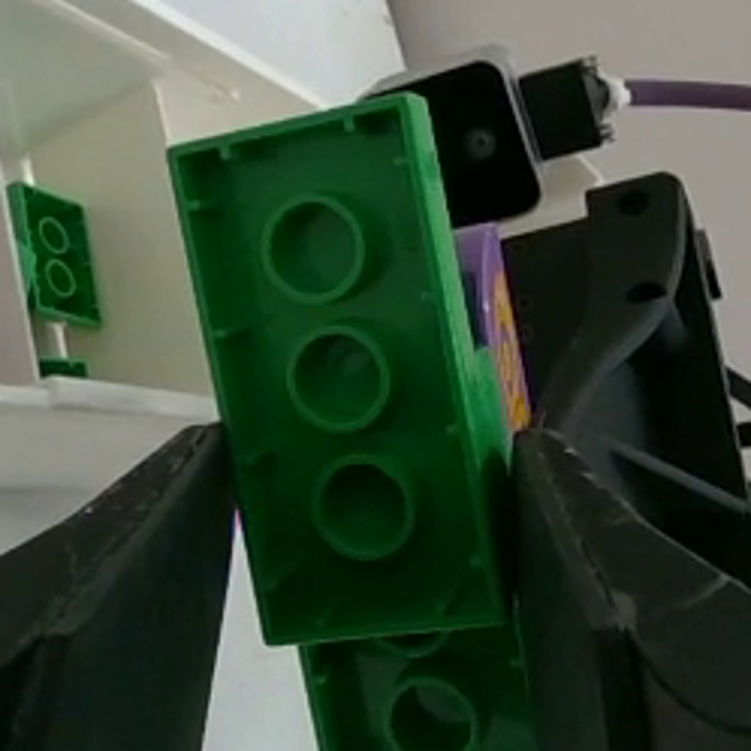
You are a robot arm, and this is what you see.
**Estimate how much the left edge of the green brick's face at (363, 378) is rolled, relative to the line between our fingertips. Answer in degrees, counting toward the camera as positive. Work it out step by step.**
Normal (right, down, forward): x=-0.25, y=0.08, z=-0.97
Line between the fingertips: x=1.00, y=-0.01, z=-0.05
Result: -11

